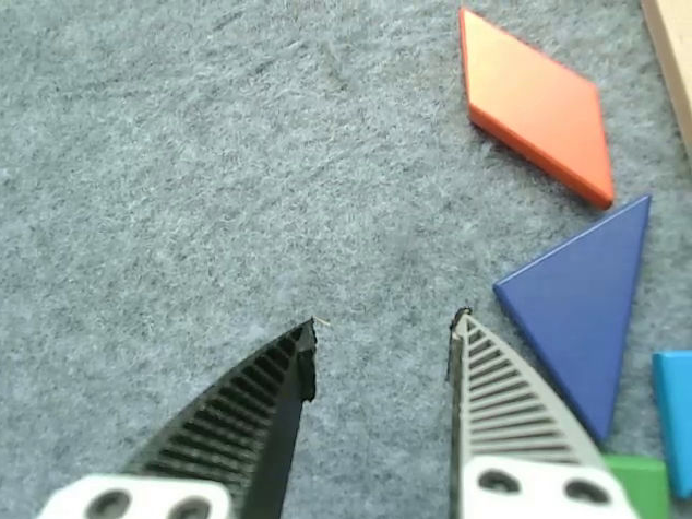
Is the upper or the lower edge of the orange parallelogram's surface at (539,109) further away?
Upper.
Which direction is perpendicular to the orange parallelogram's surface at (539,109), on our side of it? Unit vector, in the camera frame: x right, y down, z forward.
[-0.22, -0.21, -0.95]
